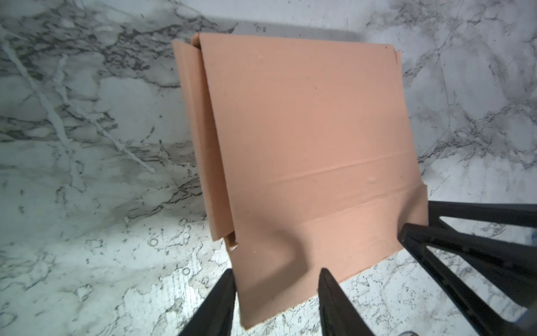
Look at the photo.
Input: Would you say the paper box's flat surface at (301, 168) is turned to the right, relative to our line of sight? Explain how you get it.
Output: Normal (right, down, forward): x=0.31, y=-0.10, z=-0.95
Result: yes
